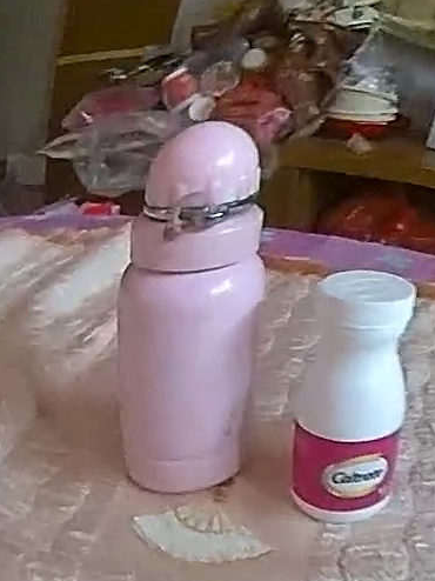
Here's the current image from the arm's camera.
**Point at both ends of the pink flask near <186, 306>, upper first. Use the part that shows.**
<211, 120> and <183, 495>

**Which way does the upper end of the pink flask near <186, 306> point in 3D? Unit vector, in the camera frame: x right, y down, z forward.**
x=0.03, y=-0.96, z=-0.27

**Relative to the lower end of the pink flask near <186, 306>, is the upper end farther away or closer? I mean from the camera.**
closer

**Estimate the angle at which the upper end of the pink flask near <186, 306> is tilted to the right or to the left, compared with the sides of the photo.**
4 degrees to the right

